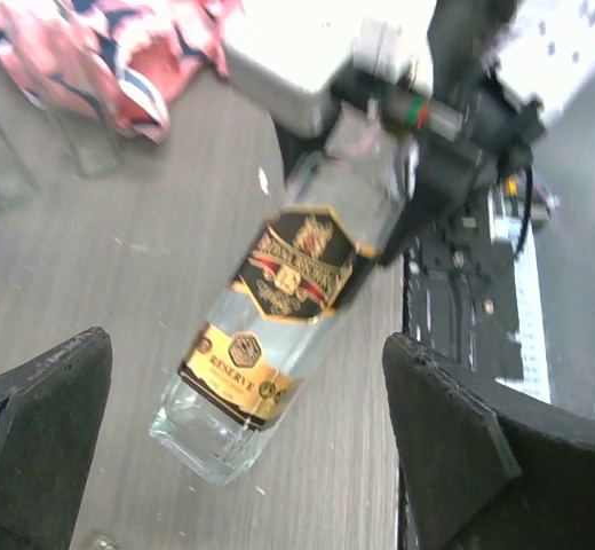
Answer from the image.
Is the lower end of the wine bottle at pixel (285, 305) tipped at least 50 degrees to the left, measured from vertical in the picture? no
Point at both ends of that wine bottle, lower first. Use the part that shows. (187, 467) and (381, 144)
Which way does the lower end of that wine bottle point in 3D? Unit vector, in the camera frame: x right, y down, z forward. [-0.51, 0.86, 0.02]
